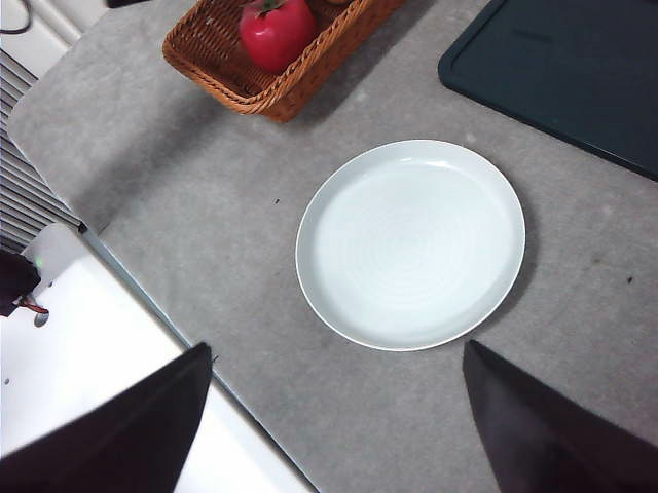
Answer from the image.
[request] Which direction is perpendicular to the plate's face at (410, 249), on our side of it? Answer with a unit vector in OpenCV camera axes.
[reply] [-0.35, -0.37, -0.86]
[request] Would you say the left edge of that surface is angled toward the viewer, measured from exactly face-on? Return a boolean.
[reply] False
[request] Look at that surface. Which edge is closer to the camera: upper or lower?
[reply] The lower edge
